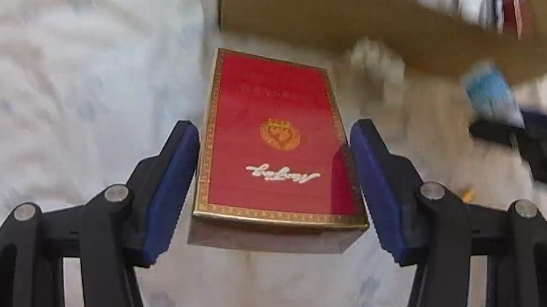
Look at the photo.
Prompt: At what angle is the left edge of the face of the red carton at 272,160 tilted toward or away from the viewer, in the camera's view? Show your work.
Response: Normal (right, down, forward): x=0.21, y=-0.56, z=-0.80
Result: 15 deg toward the viewer

